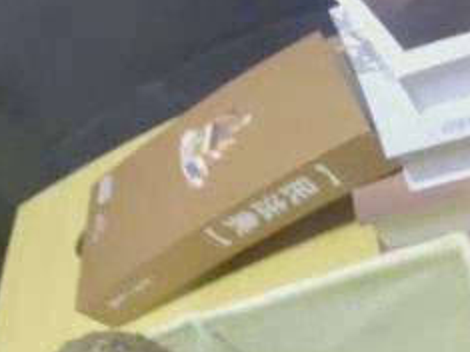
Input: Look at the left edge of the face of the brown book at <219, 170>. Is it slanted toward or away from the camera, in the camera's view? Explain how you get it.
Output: Normal (right, down, forward): x=-0.66, y=-0.56, z=-0.49
Result: Away from the camera
